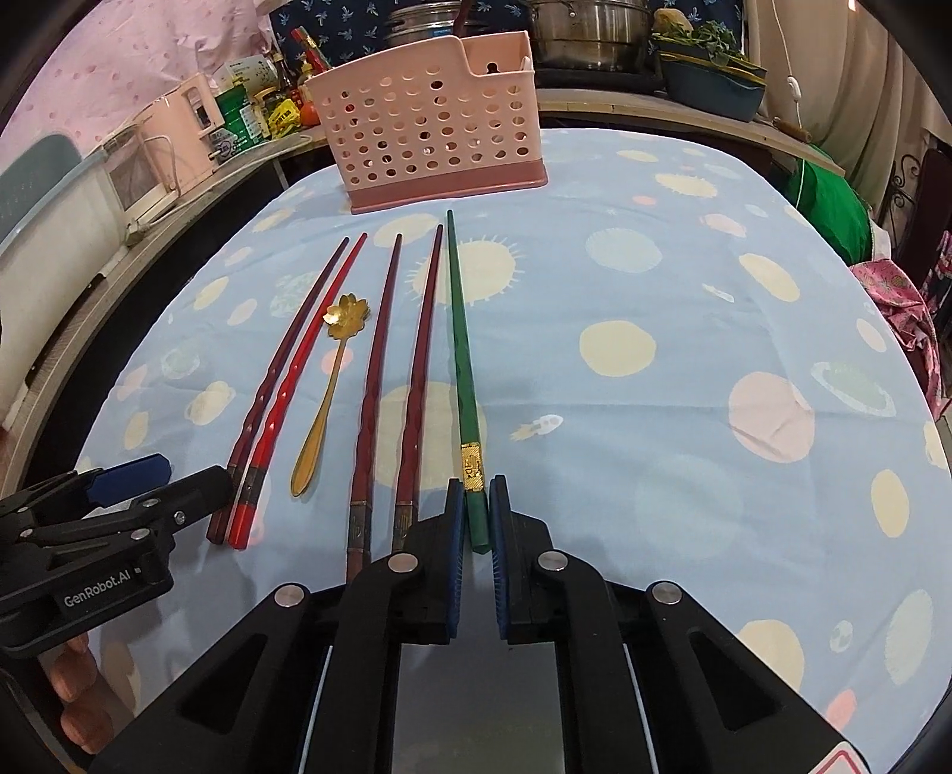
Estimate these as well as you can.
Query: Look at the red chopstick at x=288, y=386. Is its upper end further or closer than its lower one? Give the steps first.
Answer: Ends: upper x=365, y=233; lower x=235, y=548
Axis, lower to upper (right, down, forward): x=0.07, y=-0.80, z=0.60
Result: further
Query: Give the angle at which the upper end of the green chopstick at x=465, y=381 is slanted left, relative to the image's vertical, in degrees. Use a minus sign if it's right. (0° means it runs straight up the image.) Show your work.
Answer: Ends: upper x=450, y=210; lower x=481, y=553
Result: 5
